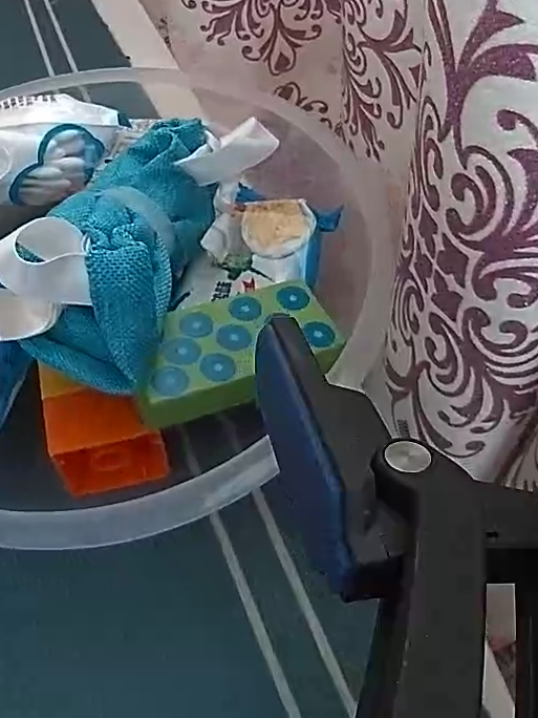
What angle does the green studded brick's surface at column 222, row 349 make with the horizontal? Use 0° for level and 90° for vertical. 9 degrees
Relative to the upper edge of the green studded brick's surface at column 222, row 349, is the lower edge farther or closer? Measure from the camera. Closer
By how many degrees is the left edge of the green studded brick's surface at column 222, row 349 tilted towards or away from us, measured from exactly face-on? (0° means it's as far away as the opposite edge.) 8 degrees towards
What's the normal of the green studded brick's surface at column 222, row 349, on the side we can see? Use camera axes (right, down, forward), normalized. (0.15, -0.62, -0.77)
